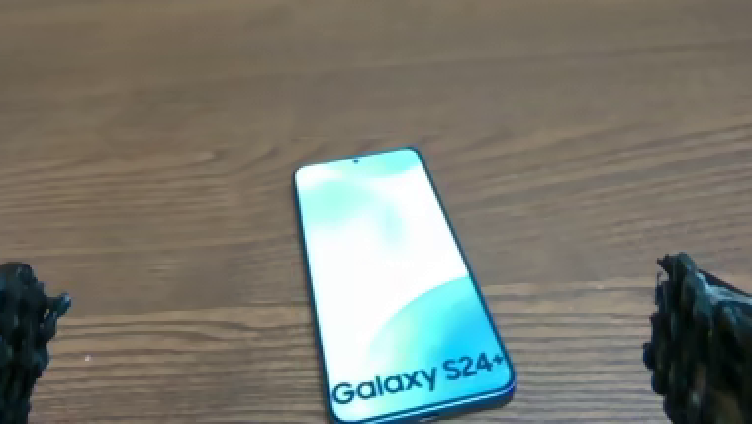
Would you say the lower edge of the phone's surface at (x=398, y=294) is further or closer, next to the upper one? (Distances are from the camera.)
closer

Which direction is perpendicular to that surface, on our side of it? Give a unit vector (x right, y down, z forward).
x=-0.08, y=-0.72, z=-0.69

